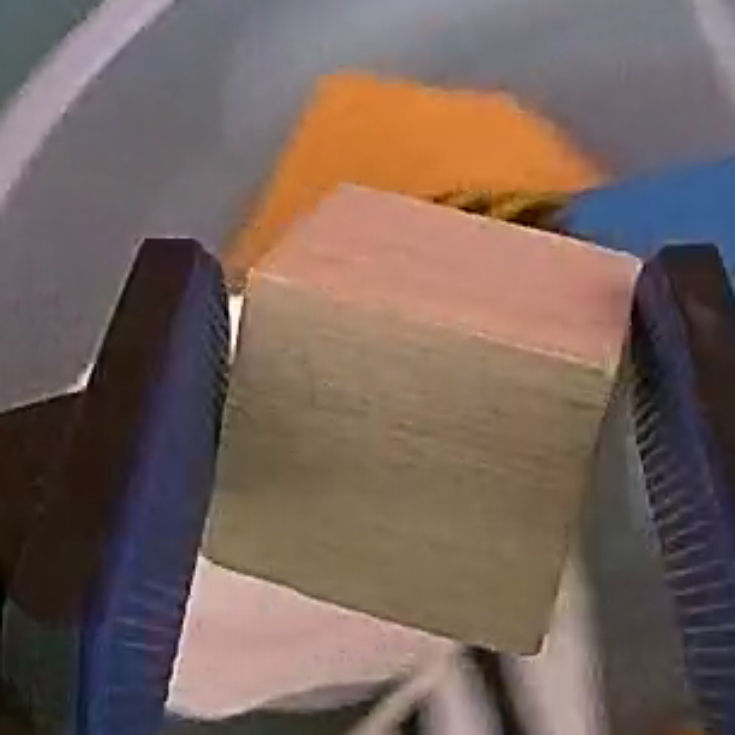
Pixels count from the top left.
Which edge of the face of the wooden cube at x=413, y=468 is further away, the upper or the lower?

Lower

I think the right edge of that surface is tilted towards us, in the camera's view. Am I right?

Yes

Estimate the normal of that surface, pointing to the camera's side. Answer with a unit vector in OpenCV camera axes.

[-0.26, 0.47, -0.84]

